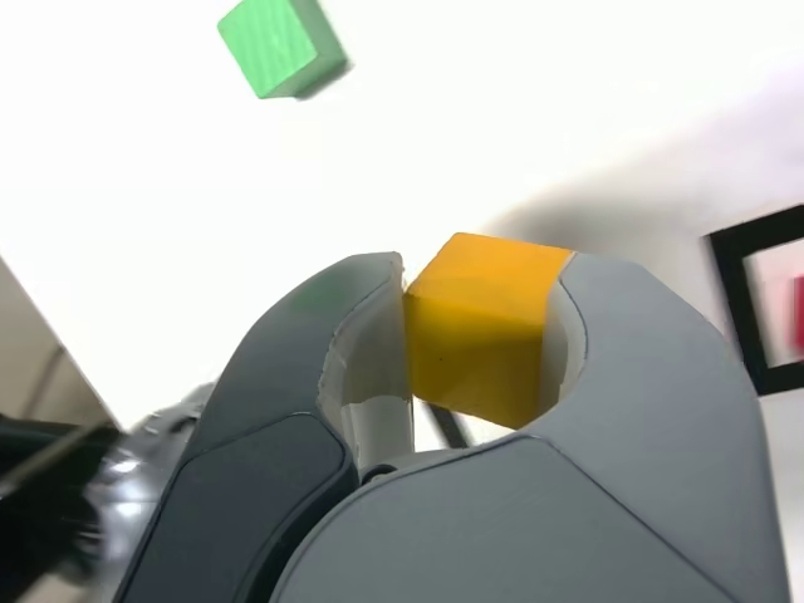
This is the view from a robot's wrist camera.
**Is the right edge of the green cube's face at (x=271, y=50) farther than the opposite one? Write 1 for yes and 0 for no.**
0

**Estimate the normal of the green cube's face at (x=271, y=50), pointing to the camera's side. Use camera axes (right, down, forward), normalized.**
(-0.25, 0.39, -0.89)

